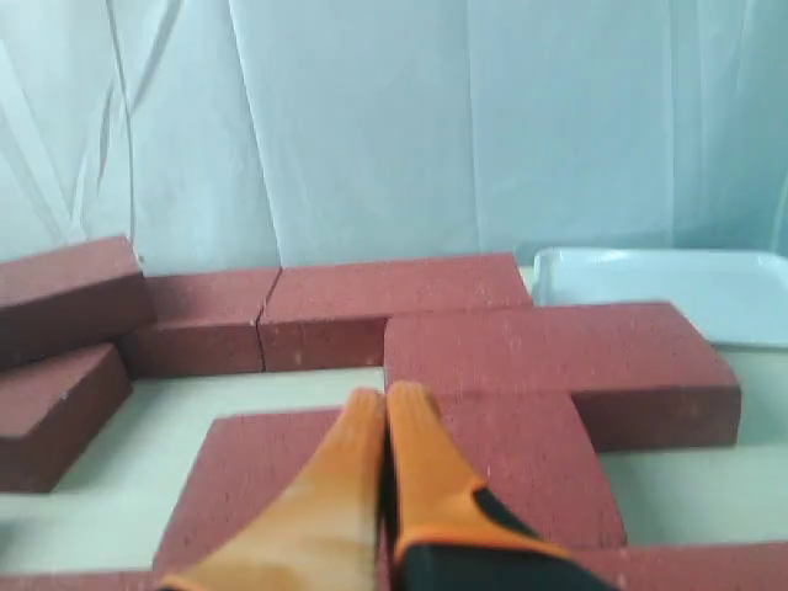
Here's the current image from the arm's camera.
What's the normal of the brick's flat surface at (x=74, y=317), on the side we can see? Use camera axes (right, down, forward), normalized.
[0.48, 0.32, -0.81]

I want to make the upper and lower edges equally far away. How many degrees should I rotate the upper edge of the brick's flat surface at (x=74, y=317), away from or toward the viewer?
turn it away from the viewer by 21°

